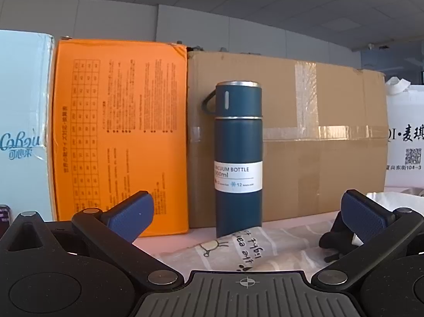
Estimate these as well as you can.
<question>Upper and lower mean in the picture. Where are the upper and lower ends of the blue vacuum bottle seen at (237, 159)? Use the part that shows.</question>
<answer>(236, 81) and (239, 236)</answer>
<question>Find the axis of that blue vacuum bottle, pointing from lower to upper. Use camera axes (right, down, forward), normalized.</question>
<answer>[-0.02, -0.99, -0.12]</answer>
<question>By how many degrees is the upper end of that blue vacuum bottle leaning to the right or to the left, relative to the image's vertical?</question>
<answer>1° to the left</answer>
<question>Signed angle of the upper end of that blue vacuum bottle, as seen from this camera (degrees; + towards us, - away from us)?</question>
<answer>8</answer>
